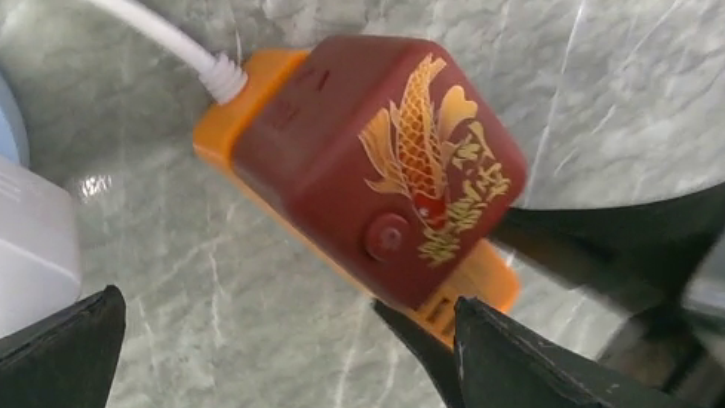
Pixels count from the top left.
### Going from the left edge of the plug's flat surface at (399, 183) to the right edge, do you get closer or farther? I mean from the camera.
Farther

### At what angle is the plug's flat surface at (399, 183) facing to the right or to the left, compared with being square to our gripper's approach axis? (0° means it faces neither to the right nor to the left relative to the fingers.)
Right by 21 deg

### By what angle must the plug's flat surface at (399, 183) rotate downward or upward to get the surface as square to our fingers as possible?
Turn it down by 32 deg

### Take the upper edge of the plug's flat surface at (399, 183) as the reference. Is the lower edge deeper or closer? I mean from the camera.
Deeper

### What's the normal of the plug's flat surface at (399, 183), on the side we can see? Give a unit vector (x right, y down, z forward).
x=0.39, y=0.24, z=-0.89

